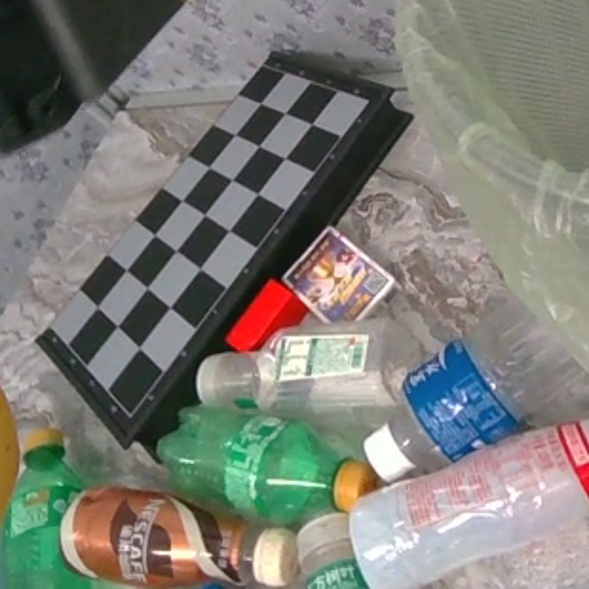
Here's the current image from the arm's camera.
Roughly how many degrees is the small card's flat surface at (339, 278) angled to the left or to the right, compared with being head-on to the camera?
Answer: left by 32 degrees
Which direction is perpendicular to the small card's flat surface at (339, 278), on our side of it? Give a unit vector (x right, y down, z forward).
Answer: (-0.52, -0.42, -0.74)
